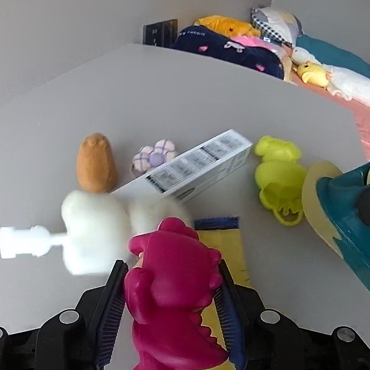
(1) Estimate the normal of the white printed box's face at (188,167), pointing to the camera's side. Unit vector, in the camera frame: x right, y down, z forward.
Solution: (0.16, -0.66, -0.74)
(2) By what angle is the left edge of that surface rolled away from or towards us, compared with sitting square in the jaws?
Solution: 6 degrees towards us.
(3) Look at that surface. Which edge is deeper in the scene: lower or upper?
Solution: The upper edge.
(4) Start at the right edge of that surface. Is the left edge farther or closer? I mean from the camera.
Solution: Closer.
